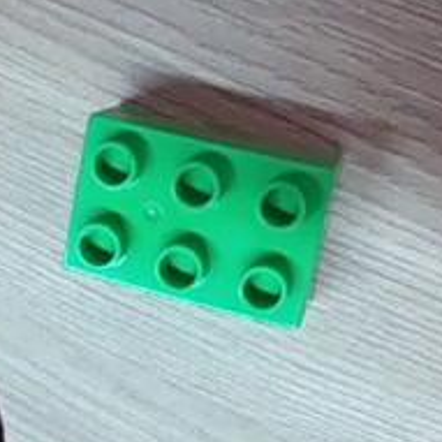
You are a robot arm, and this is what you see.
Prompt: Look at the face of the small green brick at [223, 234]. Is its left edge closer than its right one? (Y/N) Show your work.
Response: Normal (right, down, forward): [-0.22, 0.20, -0.95]
Result: N

